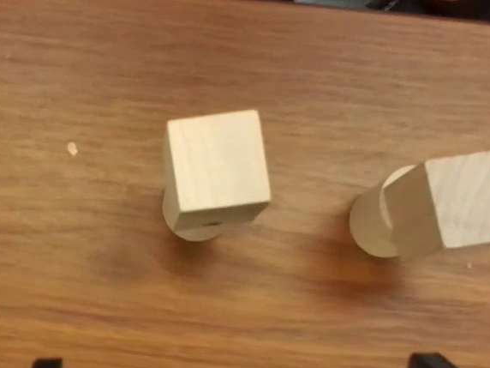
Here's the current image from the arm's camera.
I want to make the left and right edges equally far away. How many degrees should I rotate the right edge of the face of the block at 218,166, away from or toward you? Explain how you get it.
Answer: Normal (right, down, forward): (0.20, -0.23, -0.95)
Result: turn it toward me by 10°
